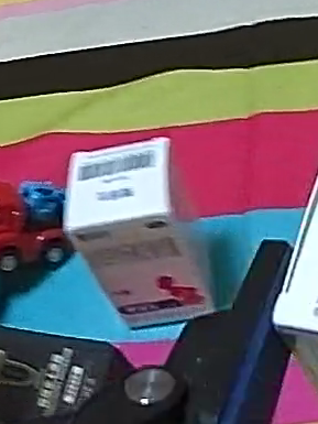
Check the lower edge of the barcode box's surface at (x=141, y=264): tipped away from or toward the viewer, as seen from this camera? Away
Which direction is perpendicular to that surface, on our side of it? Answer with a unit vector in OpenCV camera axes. [-0.02, 0.74, -0.67]
